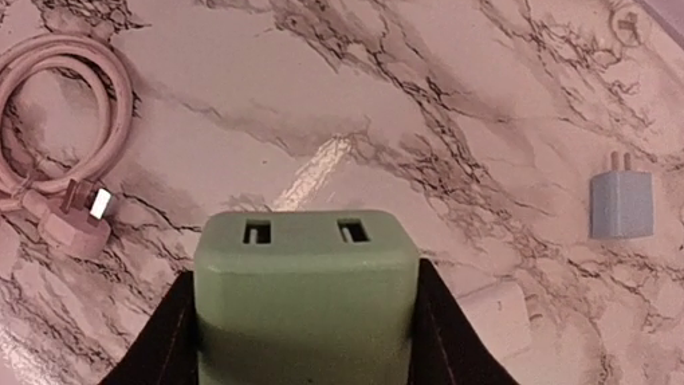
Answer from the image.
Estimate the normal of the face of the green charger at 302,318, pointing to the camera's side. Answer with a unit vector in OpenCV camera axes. (0.15, 0.29, -0.95)
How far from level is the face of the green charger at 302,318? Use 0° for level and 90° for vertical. 24°
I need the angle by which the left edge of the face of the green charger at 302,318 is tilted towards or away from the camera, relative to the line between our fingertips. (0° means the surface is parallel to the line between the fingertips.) Towards the camera by 2°
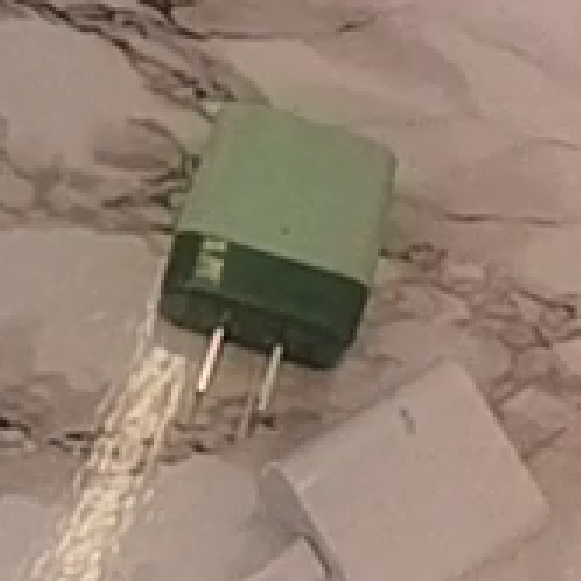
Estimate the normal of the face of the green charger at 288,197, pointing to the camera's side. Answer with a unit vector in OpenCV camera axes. (0.15, -0.35, -0.92)
